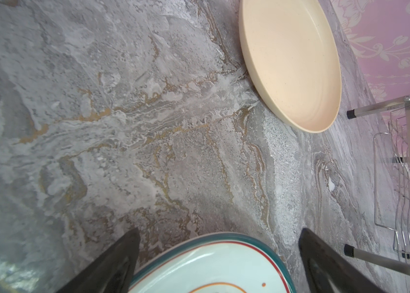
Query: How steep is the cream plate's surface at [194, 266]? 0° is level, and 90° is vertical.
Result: 25 degrees
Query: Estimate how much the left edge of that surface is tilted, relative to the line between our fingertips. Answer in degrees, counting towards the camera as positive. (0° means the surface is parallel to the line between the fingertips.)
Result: 29
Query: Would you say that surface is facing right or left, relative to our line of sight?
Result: right
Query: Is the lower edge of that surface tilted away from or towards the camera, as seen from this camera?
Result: away
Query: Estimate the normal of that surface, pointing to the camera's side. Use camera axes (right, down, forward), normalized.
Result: (0.43, 0.33, -0.84)
